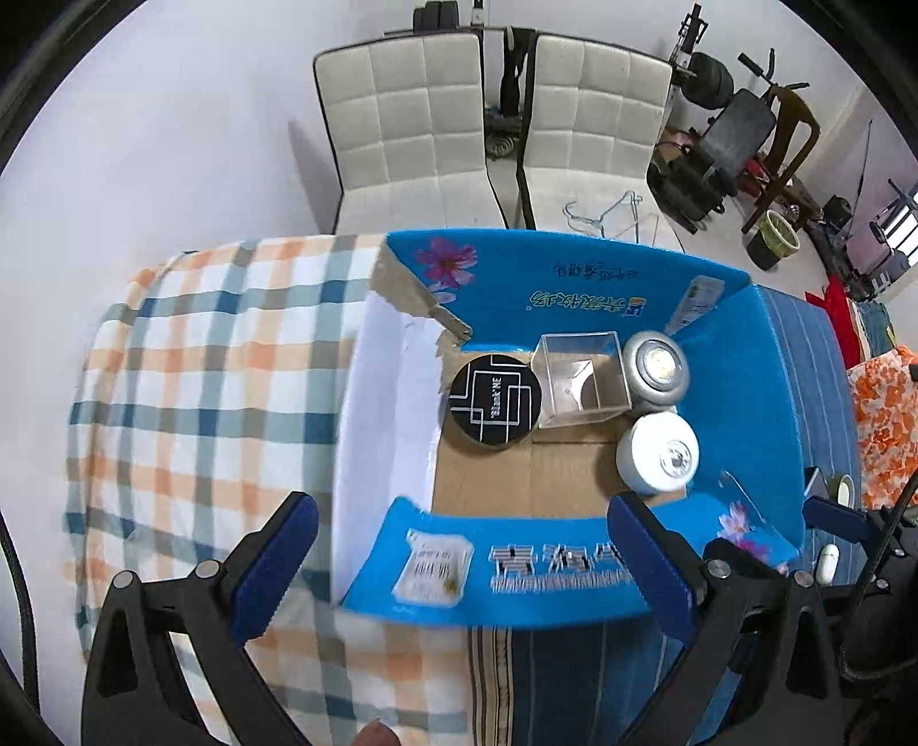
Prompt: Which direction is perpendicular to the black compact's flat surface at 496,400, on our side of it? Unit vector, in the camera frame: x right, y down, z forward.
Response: x=-0.05, y=-0.33, z=-0.94

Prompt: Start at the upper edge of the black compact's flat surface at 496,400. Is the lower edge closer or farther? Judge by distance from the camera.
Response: closer

